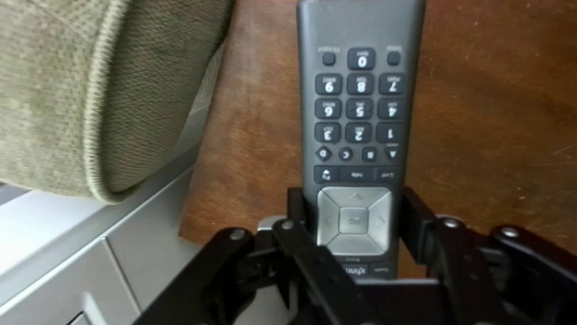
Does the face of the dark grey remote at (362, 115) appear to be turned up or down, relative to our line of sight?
Down
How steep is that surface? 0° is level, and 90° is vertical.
5°
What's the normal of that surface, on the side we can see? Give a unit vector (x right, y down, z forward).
x=-0.04, y=0.28, z=-0.96
